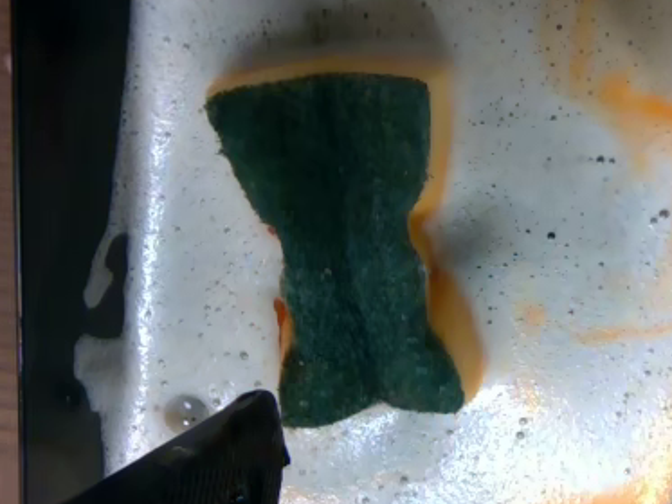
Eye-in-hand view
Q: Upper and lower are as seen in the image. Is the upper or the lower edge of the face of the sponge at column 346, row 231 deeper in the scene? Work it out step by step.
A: Normal (right, down, forward): [-0.13, 0.33, -0.93]
Result: The lower edge.
